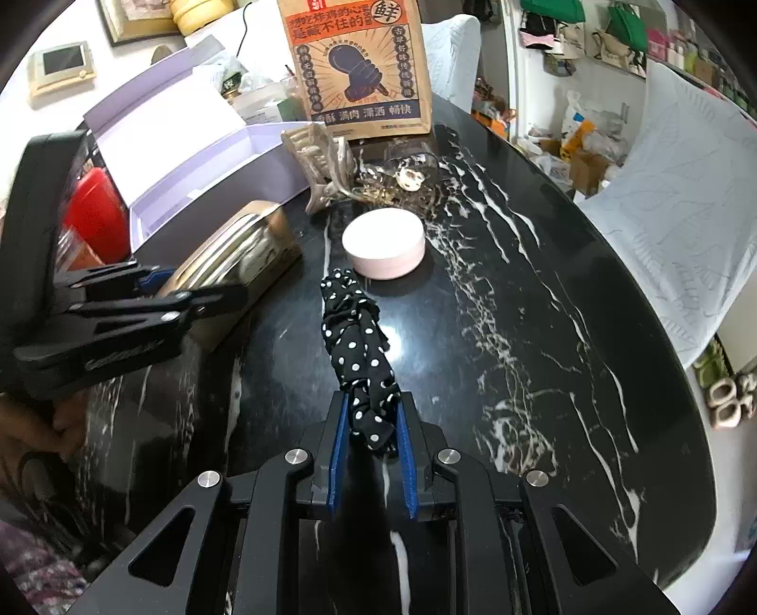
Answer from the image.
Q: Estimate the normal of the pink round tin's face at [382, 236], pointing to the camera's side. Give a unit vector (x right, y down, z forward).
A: [-0.18, -0.60, -0.78]
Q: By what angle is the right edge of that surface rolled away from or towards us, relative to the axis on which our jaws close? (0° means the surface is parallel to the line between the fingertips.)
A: 12° towards us.
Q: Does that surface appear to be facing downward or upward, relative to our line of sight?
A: Upward.
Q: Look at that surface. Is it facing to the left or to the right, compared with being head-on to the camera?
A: To the left.
